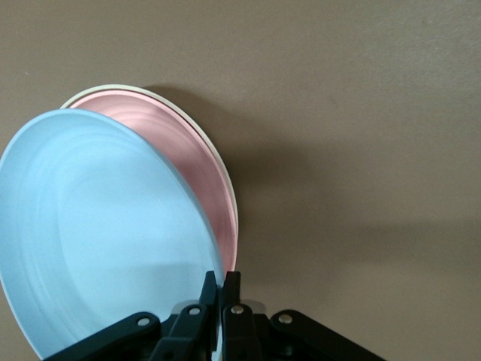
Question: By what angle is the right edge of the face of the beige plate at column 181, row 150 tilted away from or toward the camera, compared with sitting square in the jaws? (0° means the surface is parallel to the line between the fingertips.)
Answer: 8 degrees toward the camera.

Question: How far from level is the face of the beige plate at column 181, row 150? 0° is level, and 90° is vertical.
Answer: 16 degrees.

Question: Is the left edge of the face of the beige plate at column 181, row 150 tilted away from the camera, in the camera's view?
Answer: Yes.

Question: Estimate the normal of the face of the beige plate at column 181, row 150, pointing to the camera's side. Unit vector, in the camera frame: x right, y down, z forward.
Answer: [-0.14, -0.02, -0.99]

